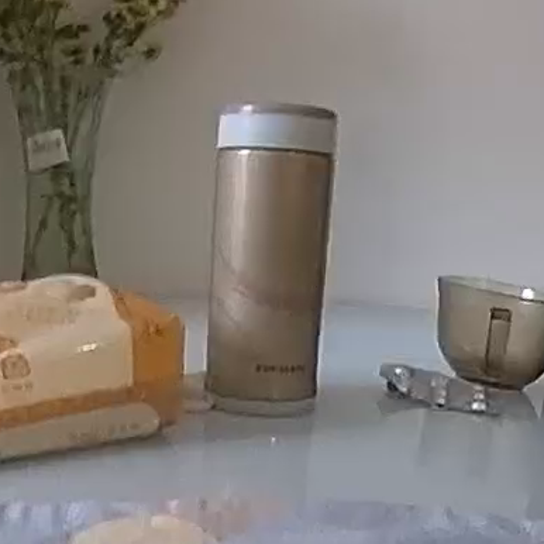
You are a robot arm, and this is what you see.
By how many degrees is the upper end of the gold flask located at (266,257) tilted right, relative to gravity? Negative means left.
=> -2
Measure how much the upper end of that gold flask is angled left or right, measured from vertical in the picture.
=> right by 2°
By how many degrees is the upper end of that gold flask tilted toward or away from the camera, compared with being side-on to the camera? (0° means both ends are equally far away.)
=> toward the camera by 4°
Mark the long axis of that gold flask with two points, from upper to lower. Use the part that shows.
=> (271,103) and (262,414)
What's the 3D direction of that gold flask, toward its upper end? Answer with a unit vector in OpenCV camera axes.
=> [0.03, -1.00, -0.09]
